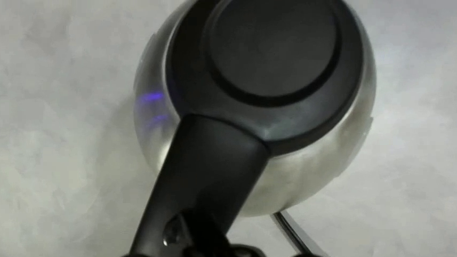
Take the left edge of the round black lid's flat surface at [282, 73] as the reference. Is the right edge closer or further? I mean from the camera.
Further

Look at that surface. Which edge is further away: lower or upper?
The upper edge

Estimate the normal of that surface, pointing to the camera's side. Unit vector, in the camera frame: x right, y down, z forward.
x=0.10, y=-0.26, z=-0.96

